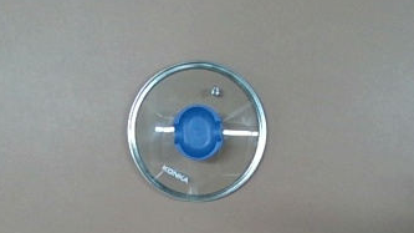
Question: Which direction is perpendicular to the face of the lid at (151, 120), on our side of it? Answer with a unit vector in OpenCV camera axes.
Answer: [0.03, -0.06, -1.00]

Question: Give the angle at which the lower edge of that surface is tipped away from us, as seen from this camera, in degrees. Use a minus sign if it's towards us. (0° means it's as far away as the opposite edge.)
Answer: -3

